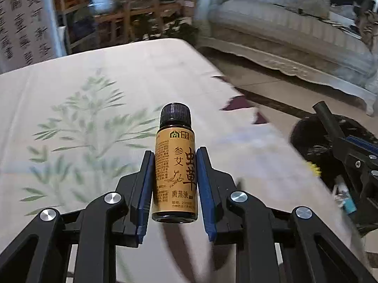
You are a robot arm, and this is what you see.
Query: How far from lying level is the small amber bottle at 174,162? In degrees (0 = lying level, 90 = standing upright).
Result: 11°
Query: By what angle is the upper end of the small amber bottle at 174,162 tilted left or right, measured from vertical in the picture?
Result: 1° left
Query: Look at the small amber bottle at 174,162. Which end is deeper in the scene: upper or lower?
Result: the upper end
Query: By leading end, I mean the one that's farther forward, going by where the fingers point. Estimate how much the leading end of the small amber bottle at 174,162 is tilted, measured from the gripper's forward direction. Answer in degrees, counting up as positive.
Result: 35
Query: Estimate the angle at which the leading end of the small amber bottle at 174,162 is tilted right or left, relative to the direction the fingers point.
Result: 1° left
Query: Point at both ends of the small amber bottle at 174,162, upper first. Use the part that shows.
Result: 173,102 and 175,222
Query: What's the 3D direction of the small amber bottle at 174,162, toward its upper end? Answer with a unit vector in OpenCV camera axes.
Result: x=-0.05, y=-0.87, z=0.50
